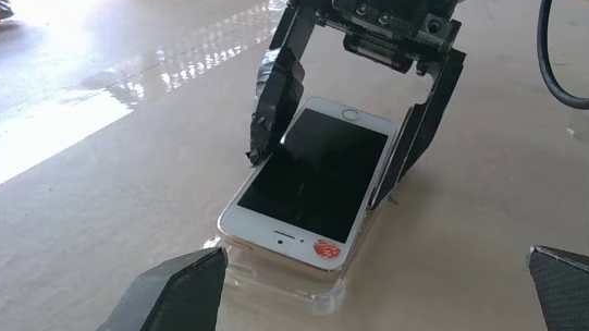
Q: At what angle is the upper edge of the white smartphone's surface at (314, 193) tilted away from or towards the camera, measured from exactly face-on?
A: away by 48 degrees
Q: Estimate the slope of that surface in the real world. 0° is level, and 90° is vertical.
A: 4 degrees
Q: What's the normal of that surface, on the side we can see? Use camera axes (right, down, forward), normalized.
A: [0.03, -0.78, -0.62]
